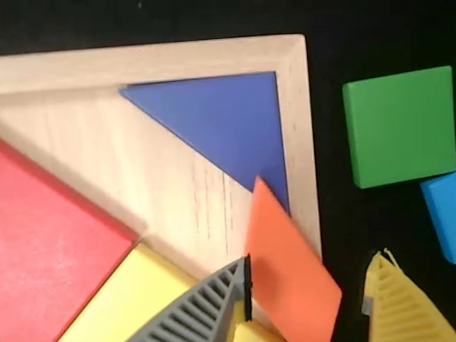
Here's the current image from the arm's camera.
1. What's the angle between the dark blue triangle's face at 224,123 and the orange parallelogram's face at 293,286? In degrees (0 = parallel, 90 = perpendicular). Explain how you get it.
Normal (right, down, forward): [-0.05, 0.20, -0.98]
Other normal: [0.02, 0.10, -0.99]
Result: 7 degrees
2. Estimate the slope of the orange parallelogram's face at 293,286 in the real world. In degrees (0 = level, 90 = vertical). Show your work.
Normal (right, down, forward): [0.02, 0.10, -0.99]
Up: [0.03, 0.14, -0.99]
Result: 2 degrees
